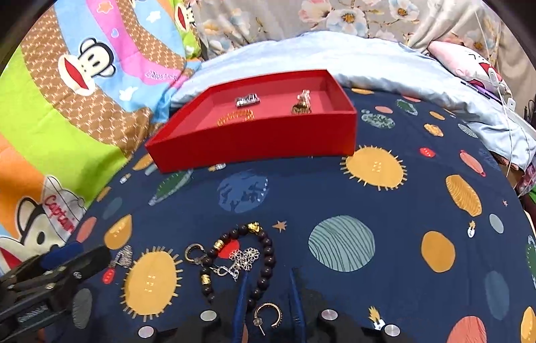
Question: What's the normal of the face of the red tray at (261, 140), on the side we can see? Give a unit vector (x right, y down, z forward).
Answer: [-0.12, 0.65, -0.75]

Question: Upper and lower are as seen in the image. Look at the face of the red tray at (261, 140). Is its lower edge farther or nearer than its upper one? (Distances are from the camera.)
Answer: farther

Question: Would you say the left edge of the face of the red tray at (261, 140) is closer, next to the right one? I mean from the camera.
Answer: no

